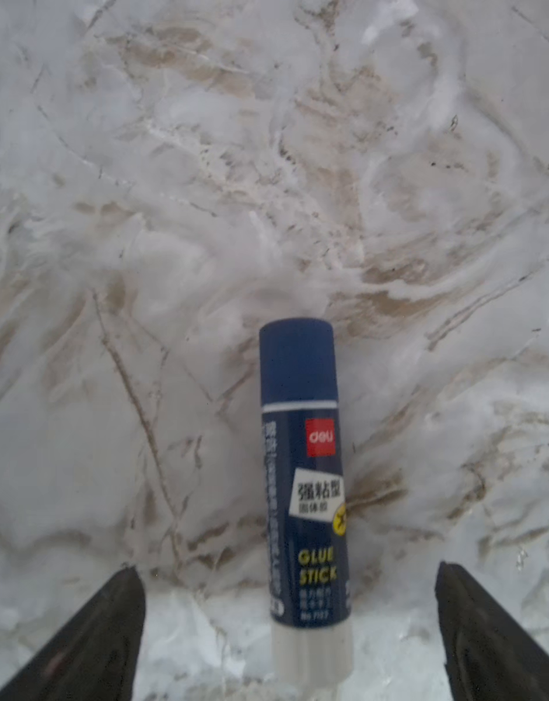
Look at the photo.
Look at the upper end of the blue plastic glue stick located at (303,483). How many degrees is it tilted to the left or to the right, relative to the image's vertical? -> left by 3 degrees
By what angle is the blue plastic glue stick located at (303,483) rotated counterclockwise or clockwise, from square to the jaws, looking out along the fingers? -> CCW by 3 degrees
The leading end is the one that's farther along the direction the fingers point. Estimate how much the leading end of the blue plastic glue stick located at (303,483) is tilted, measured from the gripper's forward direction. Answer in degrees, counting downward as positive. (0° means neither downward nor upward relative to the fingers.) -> -54
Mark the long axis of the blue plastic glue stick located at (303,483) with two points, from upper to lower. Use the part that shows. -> (294,318) and (313,688)
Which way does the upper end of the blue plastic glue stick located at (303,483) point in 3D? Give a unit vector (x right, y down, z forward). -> [-0.05, -0.98, 0.21]
